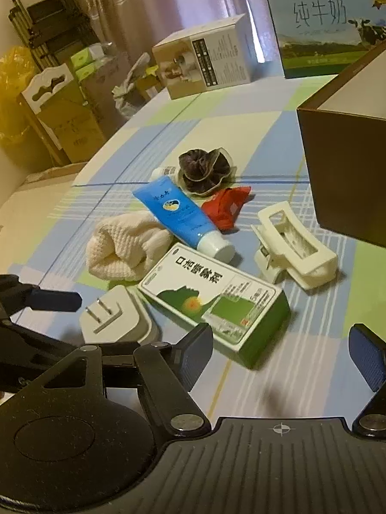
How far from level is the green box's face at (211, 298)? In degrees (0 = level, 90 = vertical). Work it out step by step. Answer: Normal (right, down, forward): [-0.39, -0.62, -0.68]
Up: [-0.39, -0.62, -0.68]
Result: 0 deg
